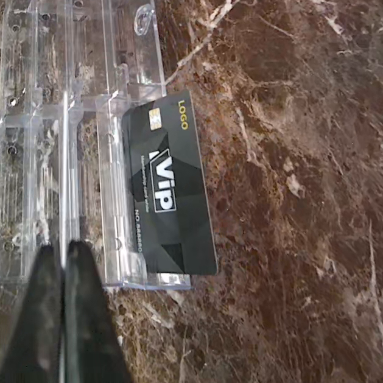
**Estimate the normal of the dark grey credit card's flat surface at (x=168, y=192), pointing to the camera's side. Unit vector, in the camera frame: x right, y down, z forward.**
x=-0.60, y=-0.02, z=-0.80

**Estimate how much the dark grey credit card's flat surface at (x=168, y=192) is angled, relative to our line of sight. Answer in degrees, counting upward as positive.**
2

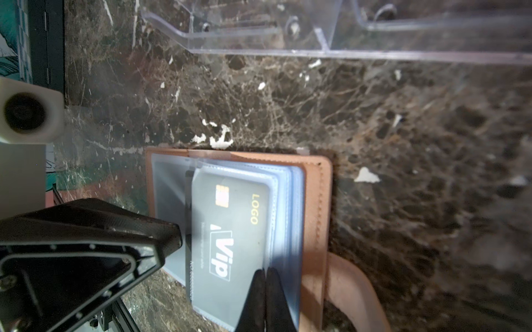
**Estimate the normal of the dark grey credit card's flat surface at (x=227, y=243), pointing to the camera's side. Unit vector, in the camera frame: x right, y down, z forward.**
x=-0.45, y=0.09, z=-0.89

